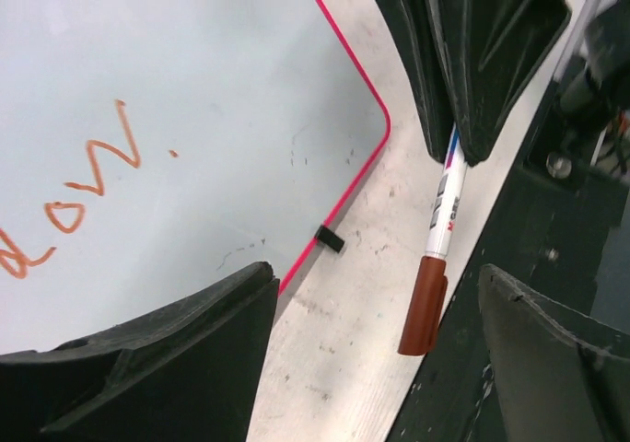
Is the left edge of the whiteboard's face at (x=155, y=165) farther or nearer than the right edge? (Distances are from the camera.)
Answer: nearer
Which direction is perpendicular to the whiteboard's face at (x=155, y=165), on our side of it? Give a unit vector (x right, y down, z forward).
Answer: [0.62, 0.04, -0.78]
